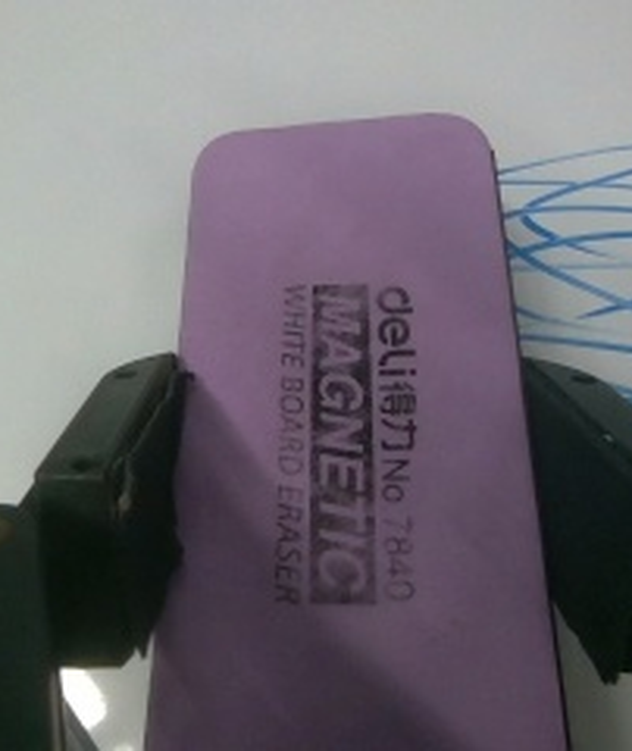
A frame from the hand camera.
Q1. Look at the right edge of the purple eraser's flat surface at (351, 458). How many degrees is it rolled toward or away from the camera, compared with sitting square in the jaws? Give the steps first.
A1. Normal (right, down, forward): x=-0.08, y=-0.32, z=-0.94
Line between the fingertips: x=1.00, y=0.01, z=0.06
Result: Toward by 8°

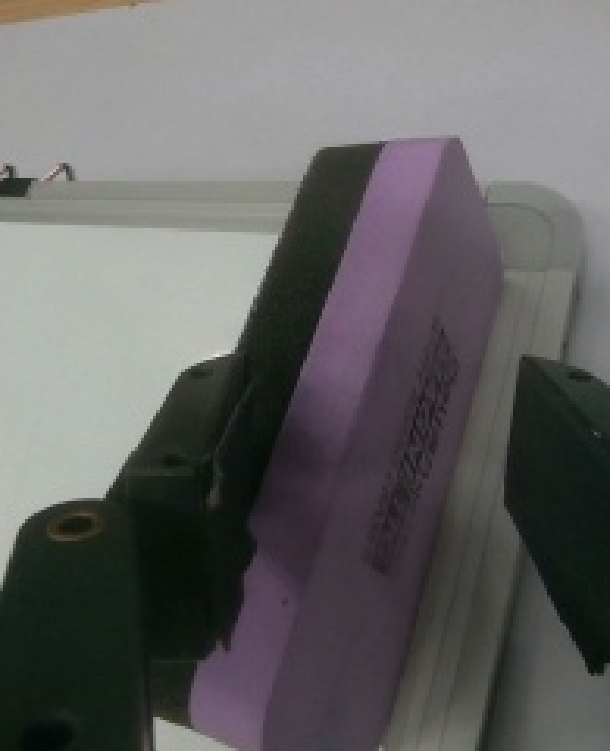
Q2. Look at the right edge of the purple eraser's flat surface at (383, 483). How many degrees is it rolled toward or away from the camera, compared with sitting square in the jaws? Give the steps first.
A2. Normal (right, down, forward): x=0.84, y=0.09, z=-0.54
Line between the fingertips: x=1.00, y=0.01, z=-0.01
Result: Away by 57°

